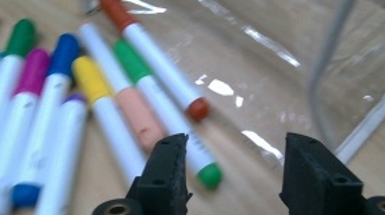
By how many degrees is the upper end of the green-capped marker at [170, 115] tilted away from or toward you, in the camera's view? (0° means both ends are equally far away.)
32 degrees away
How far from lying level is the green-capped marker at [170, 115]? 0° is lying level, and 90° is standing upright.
4 degrees
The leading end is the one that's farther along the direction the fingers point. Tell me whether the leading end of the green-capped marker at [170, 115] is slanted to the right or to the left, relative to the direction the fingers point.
left
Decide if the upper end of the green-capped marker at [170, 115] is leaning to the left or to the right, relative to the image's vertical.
left
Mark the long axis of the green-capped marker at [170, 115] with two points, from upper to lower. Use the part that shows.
[117, 42] and [220, 184]
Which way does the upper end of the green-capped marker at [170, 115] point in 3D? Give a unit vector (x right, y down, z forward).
[-0.54, -0.70, 0.47]
